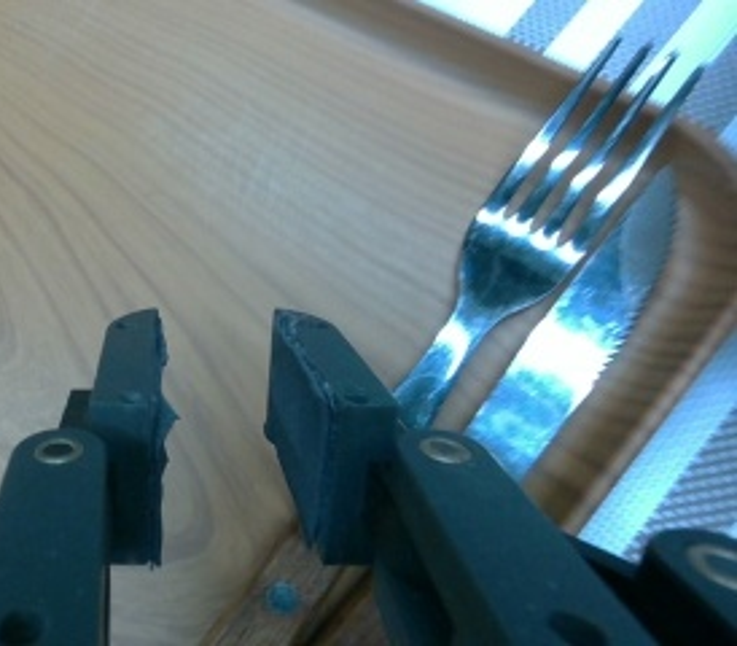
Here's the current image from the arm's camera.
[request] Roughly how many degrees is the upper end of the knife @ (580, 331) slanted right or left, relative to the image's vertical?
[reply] 34 deg right
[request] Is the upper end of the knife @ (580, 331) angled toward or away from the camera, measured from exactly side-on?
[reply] Away
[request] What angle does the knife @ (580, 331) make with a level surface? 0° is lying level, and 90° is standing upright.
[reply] 0 deg
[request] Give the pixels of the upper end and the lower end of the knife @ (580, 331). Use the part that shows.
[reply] (687, 176) and (490, 464)
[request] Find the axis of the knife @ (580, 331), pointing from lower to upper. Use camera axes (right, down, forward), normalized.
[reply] x=0.55, y=-0.78, z=0.30
